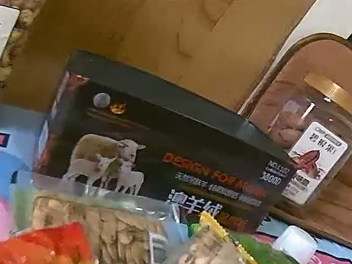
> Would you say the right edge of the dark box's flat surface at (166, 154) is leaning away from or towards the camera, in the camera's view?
away from the camera
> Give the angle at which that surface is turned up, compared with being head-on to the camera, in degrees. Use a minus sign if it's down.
-25
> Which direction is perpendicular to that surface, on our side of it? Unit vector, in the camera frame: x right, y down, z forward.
x=0.26, y=0.36, z=-0.90
